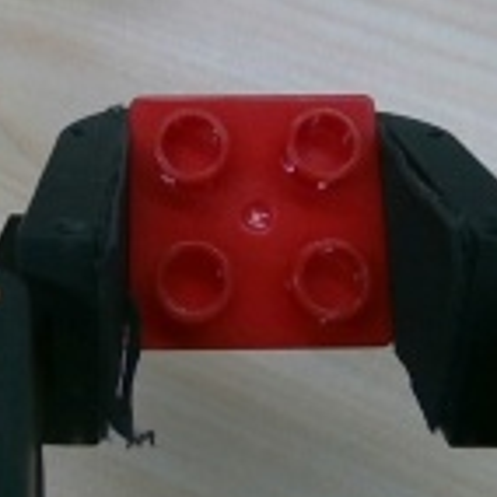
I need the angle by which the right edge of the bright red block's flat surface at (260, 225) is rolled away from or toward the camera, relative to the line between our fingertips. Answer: 1 degree away from the camera
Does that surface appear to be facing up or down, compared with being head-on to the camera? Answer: up
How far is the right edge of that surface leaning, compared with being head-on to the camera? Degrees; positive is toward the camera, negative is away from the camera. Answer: -7
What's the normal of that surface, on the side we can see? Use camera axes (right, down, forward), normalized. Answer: [0.10, -0.16, -0.98]
